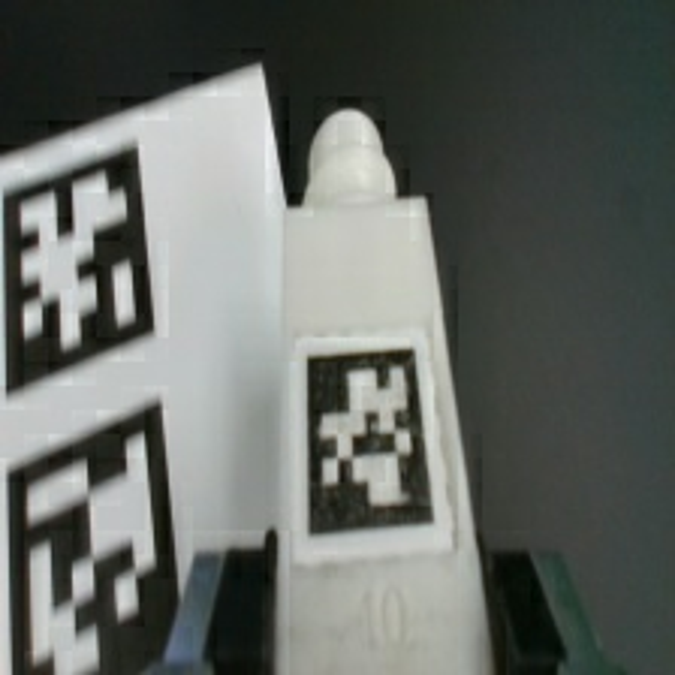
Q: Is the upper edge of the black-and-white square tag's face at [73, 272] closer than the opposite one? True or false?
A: false
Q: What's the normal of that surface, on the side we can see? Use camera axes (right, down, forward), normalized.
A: (0.03, -0.42, -0.91)
